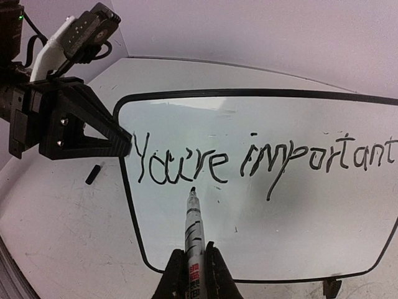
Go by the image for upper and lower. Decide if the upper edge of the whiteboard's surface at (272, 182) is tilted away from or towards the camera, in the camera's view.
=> towards
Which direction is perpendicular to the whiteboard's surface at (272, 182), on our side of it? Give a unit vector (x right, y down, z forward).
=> (-0.22, 0.28, -0.94)
